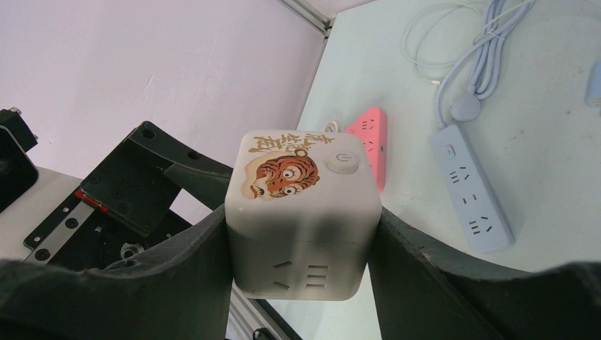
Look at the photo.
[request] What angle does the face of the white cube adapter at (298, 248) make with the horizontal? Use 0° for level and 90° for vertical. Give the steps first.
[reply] Normal (right, down, forward): [0.01, 0.56, -0.83]
Up: [-0.76, -0.27, -0.59]
Result: 71 degrees
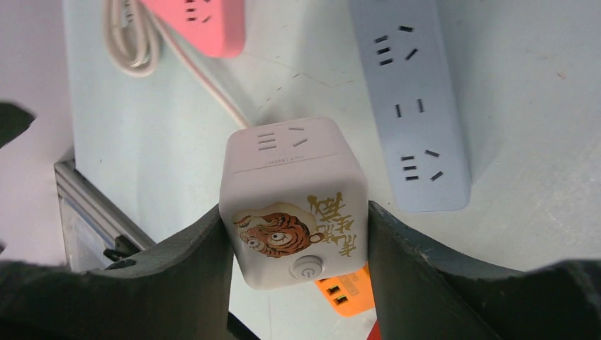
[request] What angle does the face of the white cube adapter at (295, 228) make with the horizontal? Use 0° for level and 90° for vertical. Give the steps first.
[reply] Normal (right, down, forward): [0.11, 0.44, -0.89]
Up: [-0.54, 0.27, -0.80]
Result: 39 degrees
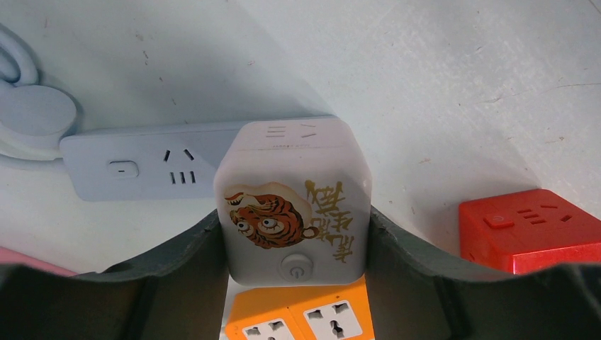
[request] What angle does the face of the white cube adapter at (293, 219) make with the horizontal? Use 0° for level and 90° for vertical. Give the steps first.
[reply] Normal (right, down, forward): [-0.03, 0.40, -0.91]
Up: [-0.06, 0.36, -0.93]
Result: 3 degrees
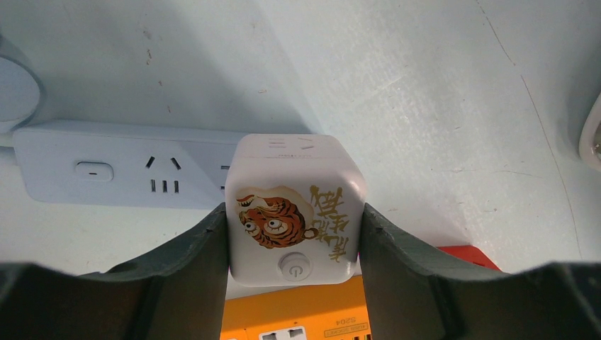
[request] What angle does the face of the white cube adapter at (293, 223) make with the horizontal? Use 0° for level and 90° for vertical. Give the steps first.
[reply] Normal (right, down, forward): [0.07, 0.31, -0.95]
Up: [0.11, 0.39, -0.92]
Result: 5 degrees
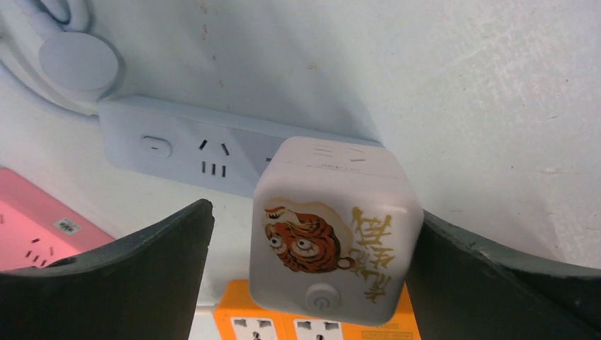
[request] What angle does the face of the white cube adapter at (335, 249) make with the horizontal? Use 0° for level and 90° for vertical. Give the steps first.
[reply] Normal (right, down, forward): [-0.14, 0.30, -0.94]
Up: [-0.18, 0.40, -0.90]
Result: 7 degrees
